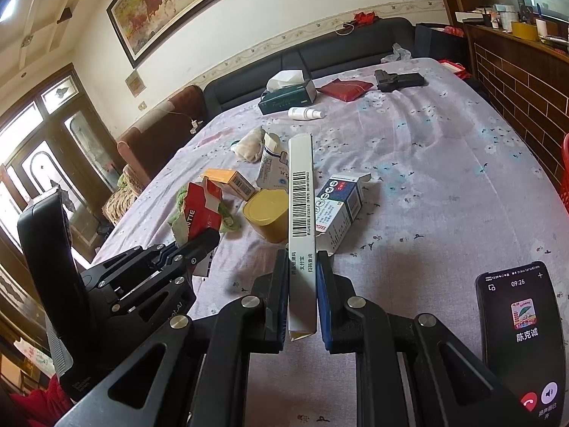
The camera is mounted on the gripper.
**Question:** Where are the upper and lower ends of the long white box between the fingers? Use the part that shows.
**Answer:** x=300, y=133 and x=303, y=341

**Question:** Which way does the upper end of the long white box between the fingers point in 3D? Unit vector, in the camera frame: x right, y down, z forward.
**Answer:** (0.00, -0.97, 0.23)

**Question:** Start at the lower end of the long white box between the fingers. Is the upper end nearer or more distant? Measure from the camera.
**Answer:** more distant

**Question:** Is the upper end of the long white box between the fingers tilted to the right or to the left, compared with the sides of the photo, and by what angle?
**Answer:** 1 degree to the left

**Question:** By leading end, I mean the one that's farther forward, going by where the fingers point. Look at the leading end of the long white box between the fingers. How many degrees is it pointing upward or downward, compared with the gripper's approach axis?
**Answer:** 58 degrees upward

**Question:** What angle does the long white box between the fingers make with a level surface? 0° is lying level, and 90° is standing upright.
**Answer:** 29 degrees

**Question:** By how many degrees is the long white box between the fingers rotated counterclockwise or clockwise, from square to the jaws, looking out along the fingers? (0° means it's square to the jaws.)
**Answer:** 1 degree counterclockwise

